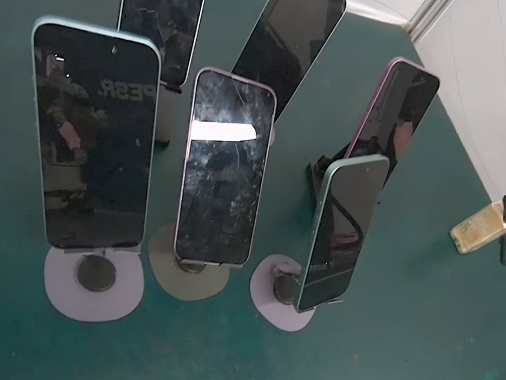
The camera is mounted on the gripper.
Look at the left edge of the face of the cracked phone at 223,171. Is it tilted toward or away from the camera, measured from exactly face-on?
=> Toward the camera
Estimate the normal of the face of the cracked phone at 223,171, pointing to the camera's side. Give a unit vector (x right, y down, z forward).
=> x=0.37, y=0.12, z=-0.92
